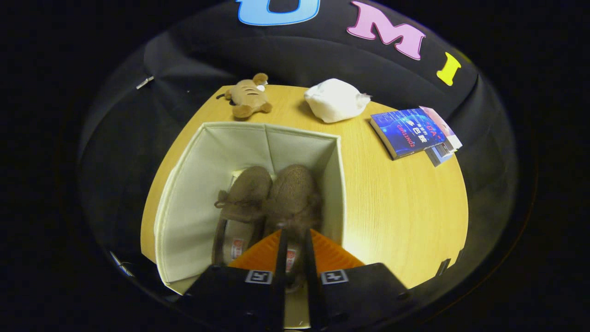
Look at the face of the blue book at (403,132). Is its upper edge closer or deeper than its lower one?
Deeper
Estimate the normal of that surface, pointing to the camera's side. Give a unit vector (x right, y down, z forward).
x=-0.22, y=-0.41, z=-0.89
